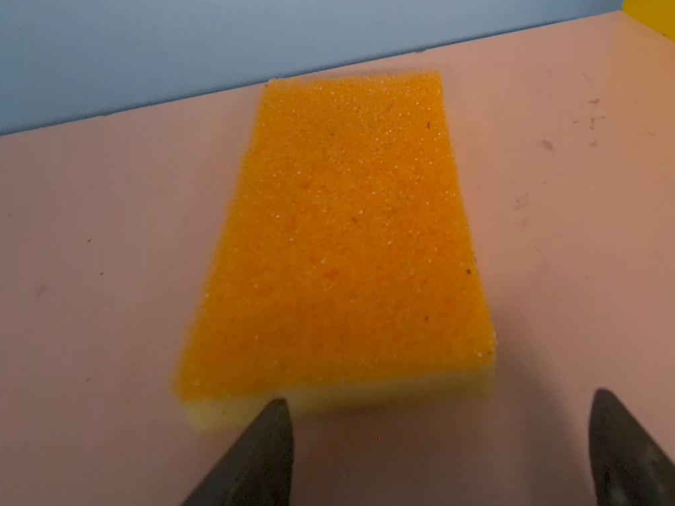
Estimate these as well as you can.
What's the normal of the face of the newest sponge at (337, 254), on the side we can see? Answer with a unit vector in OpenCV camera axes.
x=-0.14, y=-0.63, z=-0.76
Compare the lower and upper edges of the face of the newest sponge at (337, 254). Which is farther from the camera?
The upper edge.
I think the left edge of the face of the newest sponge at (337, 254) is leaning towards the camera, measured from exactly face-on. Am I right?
No.
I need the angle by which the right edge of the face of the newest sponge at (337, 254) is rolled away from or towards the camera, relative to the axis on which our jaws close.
0 degrees.
